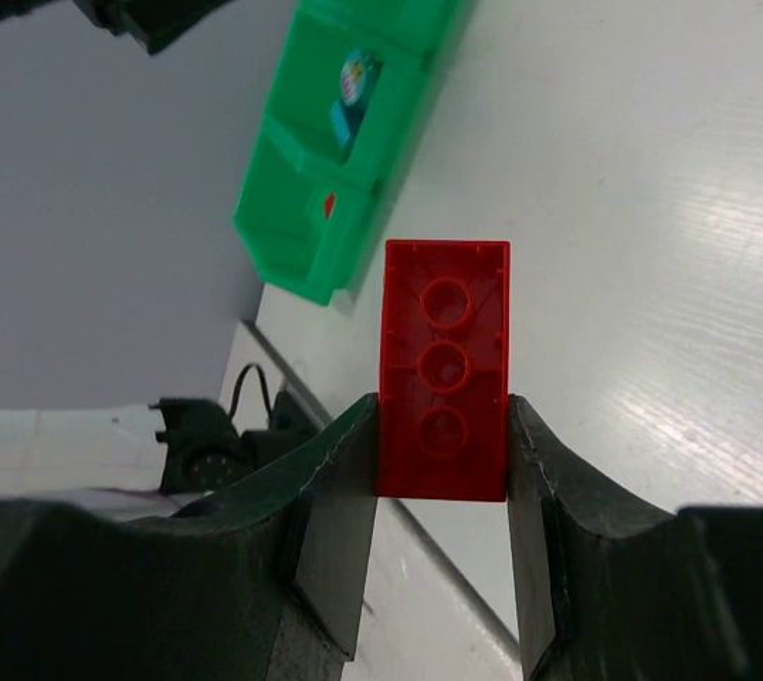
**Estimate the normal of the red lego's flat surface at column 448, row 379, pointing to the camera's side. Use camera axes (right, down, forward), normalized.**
x=-0.21, y=-0.15, z=-0.97

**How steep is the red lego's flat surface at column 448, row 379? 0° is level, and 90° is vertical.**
46°

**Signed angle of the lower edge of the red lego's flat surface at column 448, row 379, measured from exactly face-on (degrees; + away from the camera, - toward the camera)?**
-5

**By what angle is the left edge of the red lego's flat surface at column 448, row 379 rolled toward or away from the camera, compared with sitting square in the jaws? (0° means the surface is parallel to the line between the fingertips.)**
3° away

